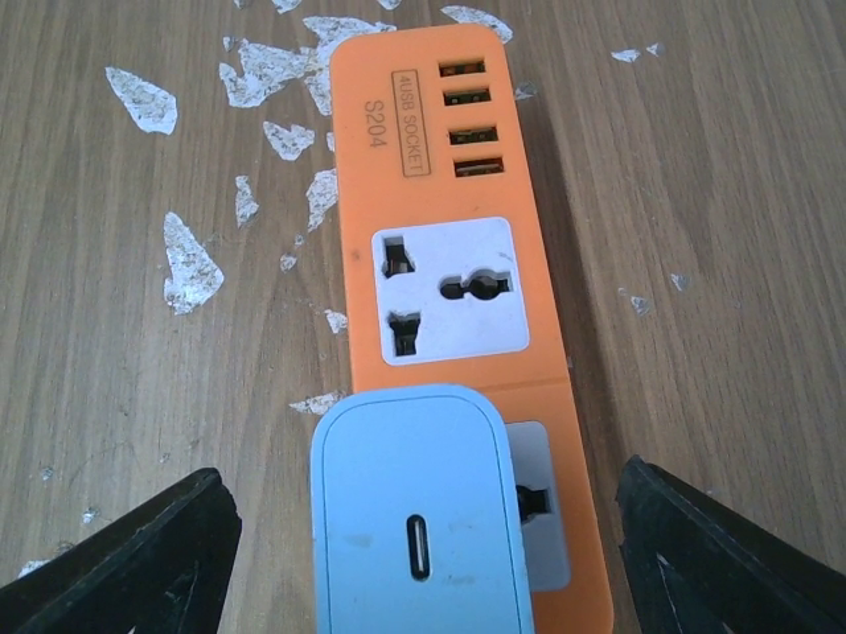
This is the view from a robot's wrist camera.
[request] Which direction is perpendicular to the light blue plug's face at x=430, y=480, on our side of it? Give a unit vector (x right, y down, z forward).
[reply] [-0.01, -0.27, -0.96]
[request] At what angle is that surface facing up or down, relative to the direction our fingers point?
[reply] 41 degrees up
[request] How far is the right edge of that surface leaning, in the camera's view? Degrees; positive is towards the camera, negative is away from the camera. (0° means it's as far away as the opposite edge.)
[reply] 0
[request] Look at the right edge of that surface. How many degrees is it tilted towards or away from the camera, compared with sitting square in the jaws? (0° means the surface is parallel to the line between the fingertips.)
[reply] 0 degrees
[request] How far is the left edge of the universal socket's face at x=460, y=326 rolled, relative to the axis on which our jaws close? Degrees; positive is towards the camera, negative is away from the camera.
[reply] -2
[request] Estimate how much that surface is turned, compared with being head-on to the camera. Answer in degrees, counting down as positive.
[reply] -17
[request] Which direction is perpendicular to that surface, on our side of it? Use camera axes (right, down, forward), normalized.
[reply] [-0.04, -0.31, -0.95]
